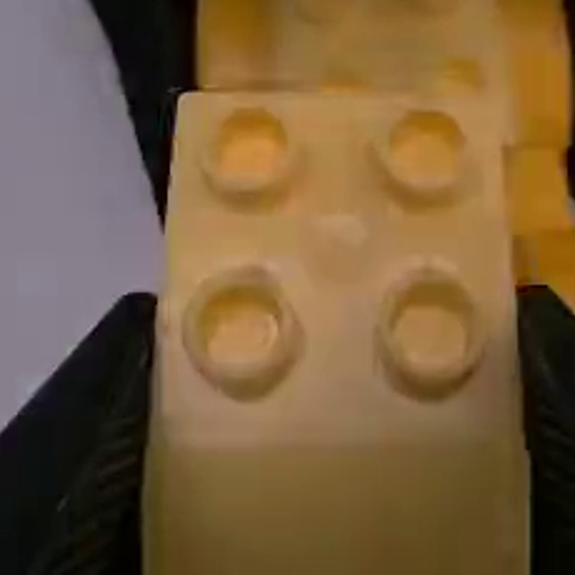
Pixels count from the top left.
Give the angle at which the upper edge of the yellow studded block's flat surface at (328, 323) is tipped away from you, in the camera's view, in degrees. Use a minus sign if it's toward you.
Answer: 12
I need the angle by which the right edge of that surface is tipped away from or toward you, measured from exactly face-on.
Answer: 1 deg toward me.
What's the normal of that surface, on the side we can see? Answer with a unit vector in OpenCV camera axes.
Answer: [-0.05, -0.23, -0.97]
